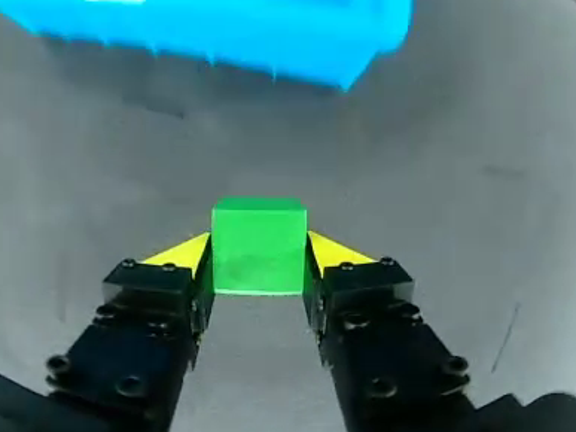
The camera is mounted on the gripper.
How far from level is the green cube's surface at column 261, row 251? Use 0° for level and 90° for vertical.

3 deg.

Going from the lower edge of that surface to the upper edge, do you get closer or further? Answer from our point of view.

Closer.

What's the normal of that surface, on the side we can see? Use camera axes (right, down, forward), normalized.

(0.02, 0.17, -0.98)

